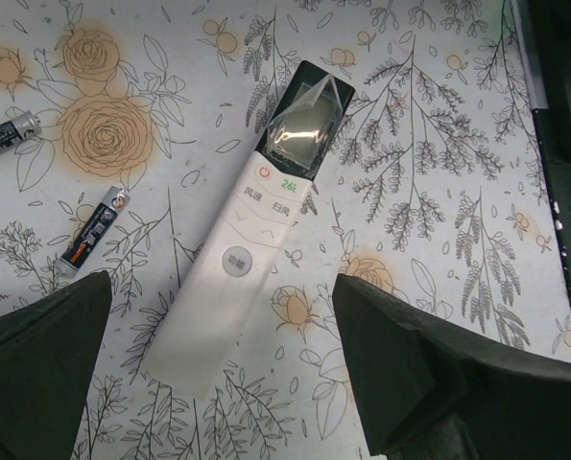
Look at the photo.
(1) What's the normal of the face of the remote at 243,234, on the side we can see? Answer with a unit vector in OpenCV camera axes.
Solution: x=0.26, y=-0.17, z=-0.95
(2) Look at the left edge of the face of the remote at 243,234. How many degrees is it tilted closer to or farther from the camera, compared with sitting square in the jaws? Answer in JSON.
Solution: {"direction": "closer", "degrees": 7}
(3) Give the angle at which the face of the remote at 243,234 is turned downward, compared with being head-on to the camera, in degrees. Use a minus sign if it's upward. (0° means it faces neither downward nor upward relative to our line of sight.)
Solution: -9
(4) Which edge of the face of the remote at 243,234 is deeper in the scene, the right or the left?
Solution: right
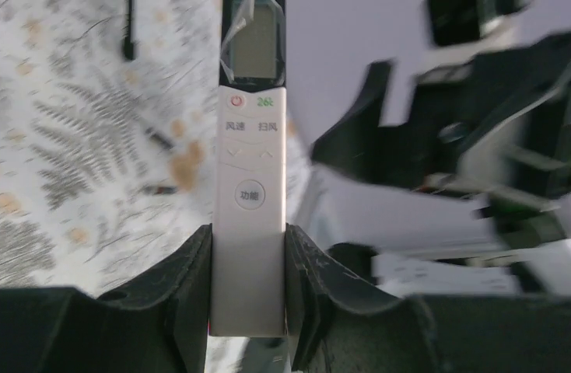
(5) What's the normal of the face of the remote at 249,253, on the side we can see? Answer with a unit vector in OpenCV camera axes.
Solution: x=0.14, y=-0.22, z=-0.96
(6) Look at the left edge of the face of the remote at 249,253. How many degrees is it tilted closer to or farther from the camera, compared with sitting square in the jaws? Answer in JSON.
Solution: {"direction": "closer", "degrees": 3}
